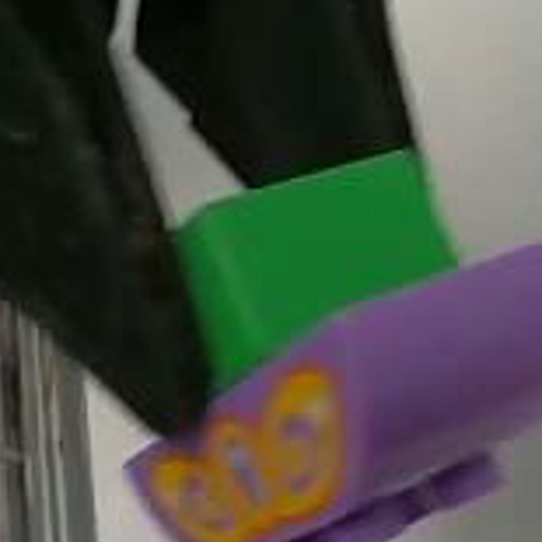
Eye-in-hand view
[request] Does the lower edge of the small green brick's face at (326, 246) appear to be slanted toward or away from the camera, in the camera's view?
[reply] Toward.
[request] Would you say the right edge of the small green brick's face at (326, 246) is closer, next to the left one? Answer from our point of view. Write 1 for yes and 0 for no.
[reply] 0
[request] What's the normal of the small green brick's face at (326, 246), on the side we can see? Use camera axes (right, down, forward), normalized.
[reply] x=0.41, y=-0.37, z=-0.83
